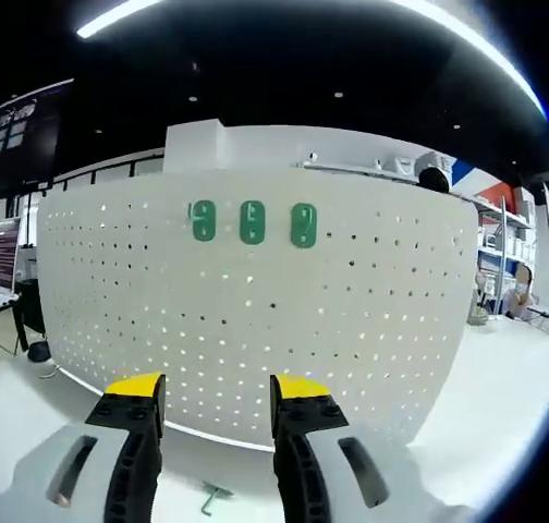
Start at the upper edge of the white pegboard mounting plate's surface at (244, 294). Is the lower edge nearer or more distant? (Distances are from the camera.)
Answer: more distant
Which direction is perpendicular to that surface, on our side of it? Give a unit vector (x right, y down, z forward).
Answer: [-0.07, 0.10, -0.99]
